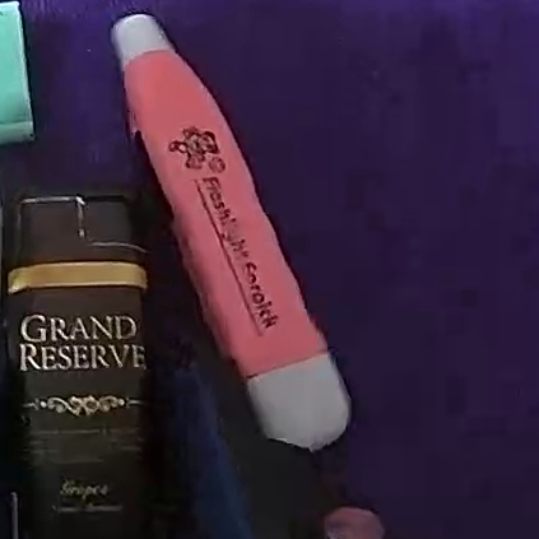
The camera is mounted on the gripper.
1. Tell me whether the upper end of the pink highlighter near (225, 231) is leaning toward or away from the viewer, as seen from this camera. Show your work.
Ends: upper (131, 14); lower (313, 450)
Axis, lower to upper (right, down, forward): [-0.38, -0.88, 0.29]
Result: away
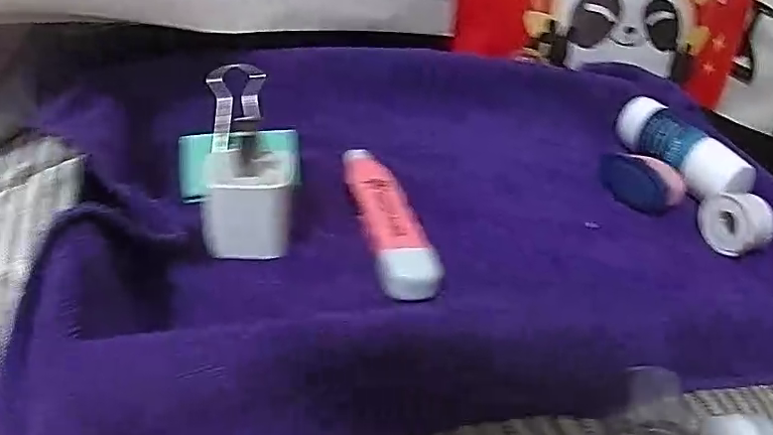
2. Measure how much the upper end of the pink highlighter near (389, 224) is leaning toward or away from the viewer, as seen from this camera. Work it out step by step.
Ends: upper (353, 149); lower (424, 300)
Axis, lower to upper (right, down, forward): [-0.25, -0.56, 0.79]
Result: away by 53 degrees
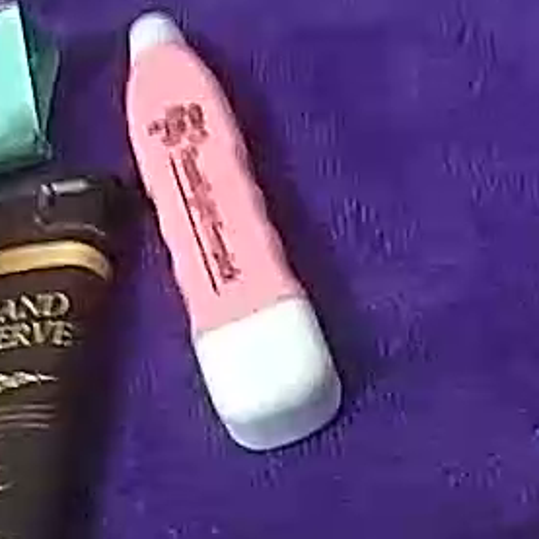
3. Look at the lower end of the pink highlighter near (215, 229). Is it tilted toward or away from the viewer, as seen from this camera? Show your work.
Ends: lower (291, 442); upper (147, 14)
Axis, upper to lower (right, down, forward): [0.27, 0.69, -0.68]
Result: toward
